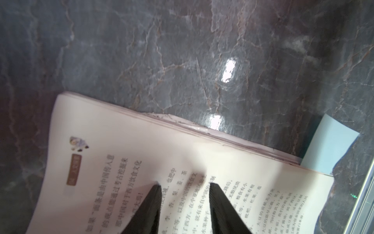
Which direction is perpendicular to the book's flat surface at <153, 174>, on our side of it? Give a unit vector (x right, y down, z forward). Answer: x=0.25, y=0.18, z=-0.95
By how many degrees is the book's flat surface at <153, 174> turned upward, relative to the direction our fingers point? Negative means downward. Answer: 17
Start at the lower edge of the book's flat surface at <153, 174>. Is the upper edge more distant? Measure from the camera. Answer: No
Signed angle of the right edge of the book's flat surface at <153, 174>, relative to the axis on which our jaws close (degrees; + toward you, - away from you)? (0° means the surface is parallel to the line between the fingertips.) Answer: -14
